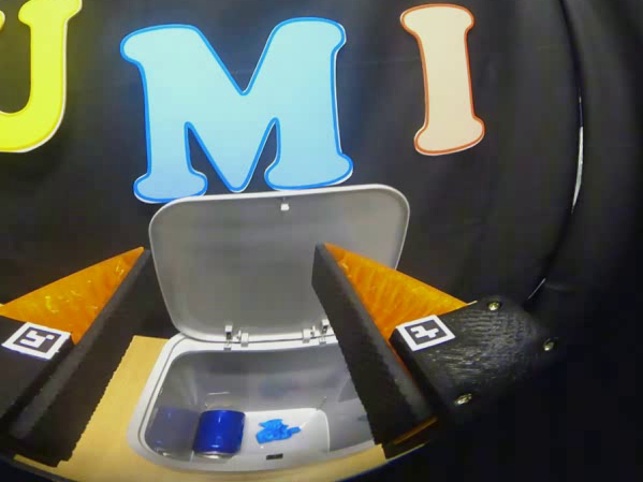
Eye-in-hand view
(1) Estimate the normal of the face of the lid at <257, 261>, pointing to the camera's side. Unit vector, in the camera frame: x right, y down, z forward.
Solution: (0.22, 0.59, -0.78)
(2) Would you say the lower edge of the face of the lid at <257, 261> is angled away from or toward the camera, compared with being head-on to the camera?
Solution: away from the camera
